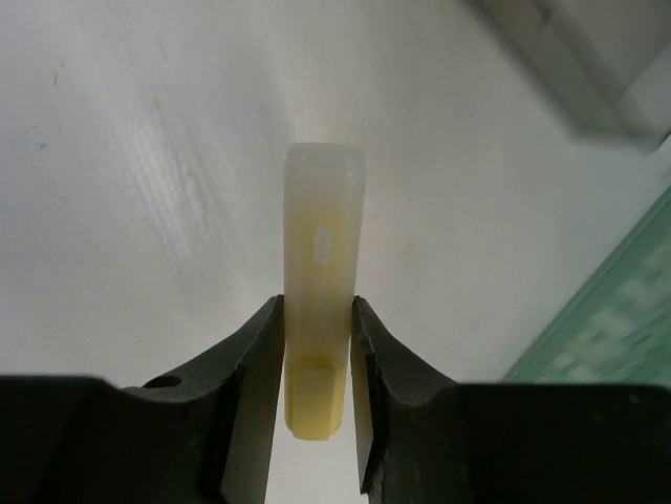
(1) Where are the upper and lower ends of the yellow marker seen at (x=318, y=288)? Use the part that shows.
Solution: (x=321, y=143) and (x=314, y=439)
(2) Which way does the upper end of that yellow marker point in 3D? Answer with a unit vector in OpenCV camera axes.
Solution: (0.04, -0.95, -0.31)
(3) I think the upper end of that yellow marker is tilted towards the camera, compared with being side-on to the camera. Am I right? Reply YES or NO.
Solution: YES
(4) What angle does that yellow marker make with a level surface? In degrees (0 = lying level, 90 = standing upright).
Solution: 1°
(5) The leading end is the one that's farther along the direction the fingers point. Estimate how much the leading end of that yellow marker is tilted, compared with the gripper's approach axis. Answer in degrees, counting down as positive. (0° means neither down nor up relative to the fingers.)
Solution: -58
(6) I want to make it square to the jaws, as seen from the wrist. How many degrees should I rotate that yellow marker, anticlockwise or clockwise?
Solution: turn it anticlockwise by 2°
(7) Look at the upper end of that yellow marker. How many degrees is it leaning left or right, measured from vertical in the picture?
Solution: right by 1°
